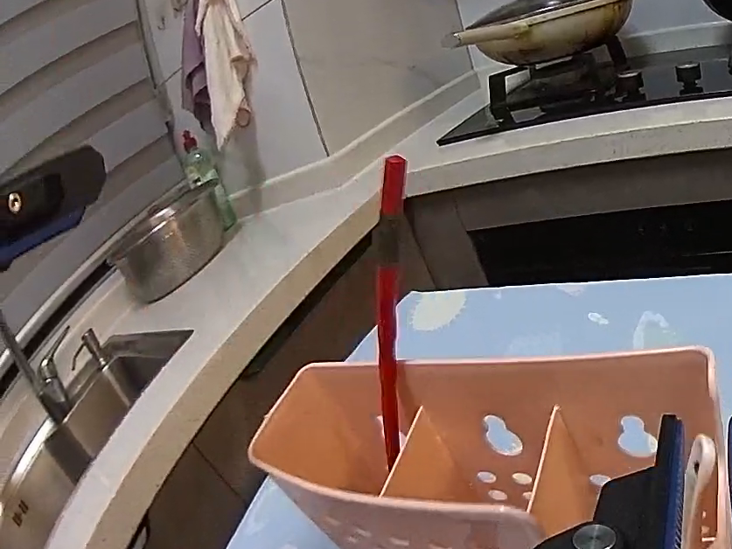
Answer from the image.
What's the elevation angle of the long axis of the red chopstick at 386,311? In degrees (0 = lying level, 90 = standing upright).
63 degrees

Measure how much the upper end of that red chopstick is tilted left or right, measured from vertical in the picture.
0 degrees

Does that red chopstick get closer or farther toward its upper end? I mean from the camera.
closer

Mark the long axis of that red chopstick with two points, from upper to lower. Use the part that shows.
395,155 and 395,468

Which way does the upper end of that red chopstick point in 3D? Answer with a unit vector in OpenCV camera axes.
(0.01, -0.93, -0.36)

